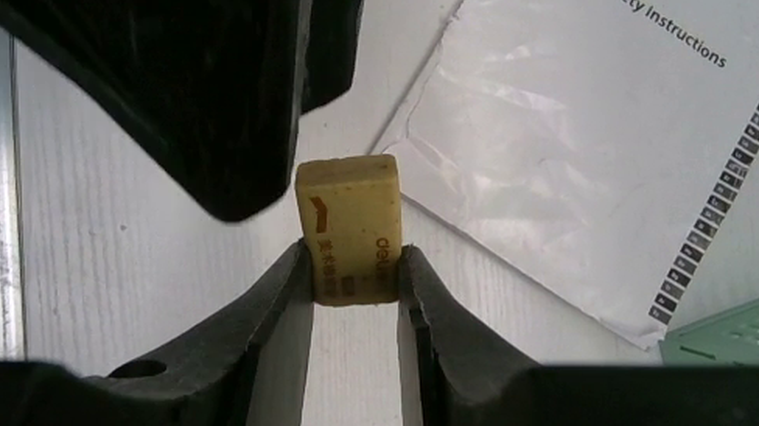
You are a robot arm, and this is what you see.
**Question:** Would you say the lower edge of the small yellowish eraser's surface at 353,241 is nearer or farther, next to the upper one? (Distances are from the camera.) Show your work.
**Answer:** Normal (right, down, forward): (0.02, 0.54, -0.84)
Result: farther

